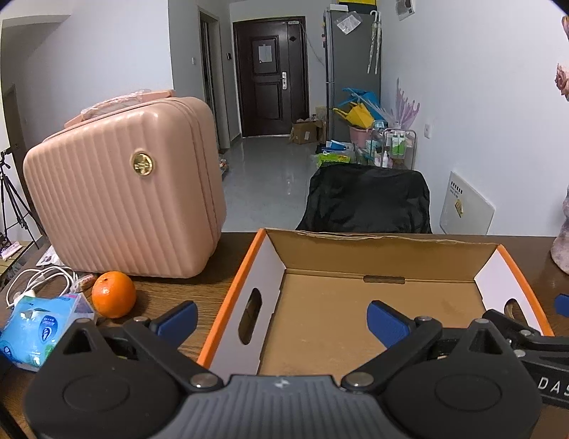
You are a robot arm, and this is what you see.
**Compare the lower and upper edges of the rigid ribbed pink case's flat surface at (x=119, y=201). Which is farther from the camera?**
The lower edge.

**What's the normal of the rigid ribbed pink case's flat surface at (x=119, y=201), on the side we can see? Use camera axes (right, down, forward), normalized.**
(-0.04, 0.50, -0.87)

